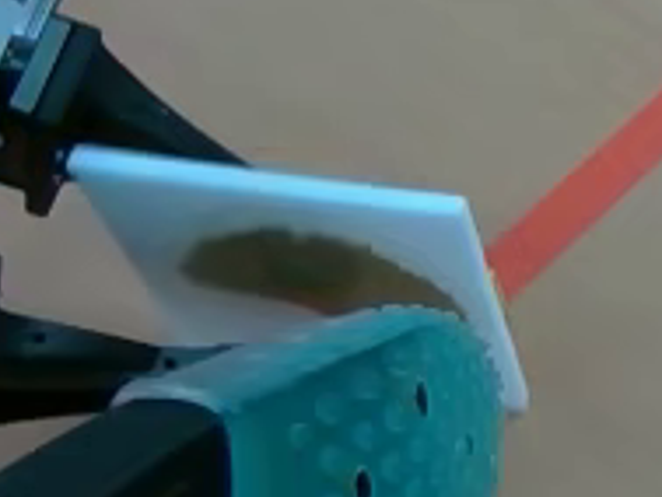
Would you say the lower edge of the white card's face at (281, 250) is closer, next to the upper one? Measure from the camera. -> Nope
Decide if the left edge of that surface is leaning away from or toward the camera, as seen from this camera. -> Away from the camera
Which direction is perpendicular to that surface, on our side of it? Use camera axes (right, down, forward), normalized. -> x=-0.33, y=0.77, z=-0.54
